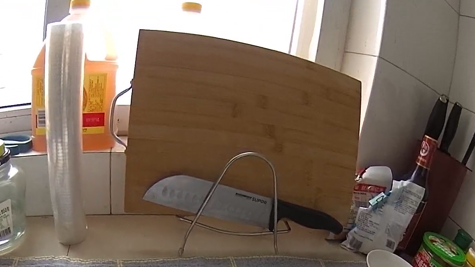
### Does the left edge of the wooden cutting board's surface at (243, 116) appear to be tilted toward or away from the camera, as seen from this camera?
Toward the camera

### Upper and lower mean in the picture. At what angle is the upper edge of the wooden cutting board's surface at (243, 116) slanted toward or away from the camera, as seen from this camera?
8 deg away from the camera

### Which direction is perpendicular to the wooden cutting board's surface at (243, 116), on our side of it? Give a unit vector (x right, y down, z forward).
(0.33, -0.07, -0.94)

